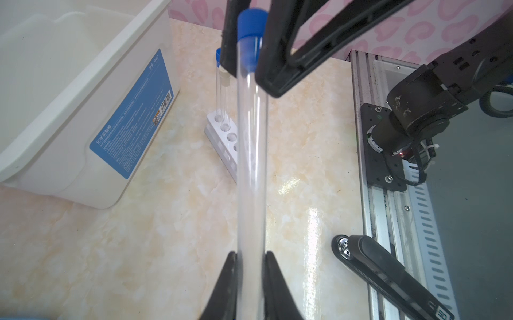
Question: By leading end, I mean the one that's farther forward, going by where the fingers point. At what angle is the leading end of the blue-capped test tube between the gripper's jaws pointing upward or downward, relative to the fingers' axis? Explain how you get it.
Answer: Ends: upper 249,8; lower 251,319
Axis, lower to upper (right, down, forward): [-0.01, -1.00, -0.08]
Fingers: [-0.05, -0.45, 0.89]
Result: upward by 68°

